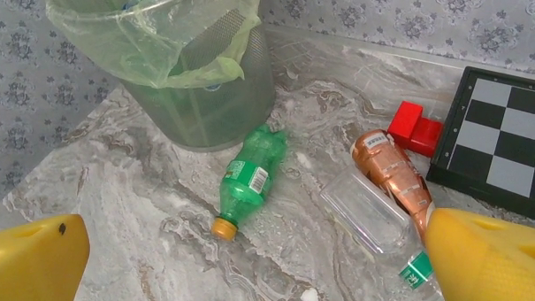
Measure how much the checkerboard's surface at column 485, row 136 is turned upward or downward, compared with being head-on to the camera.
upward by 37°
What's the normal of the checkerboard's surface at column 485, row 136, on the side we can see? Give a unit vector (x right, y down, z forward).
(-0.20, -0.54, -0.82)
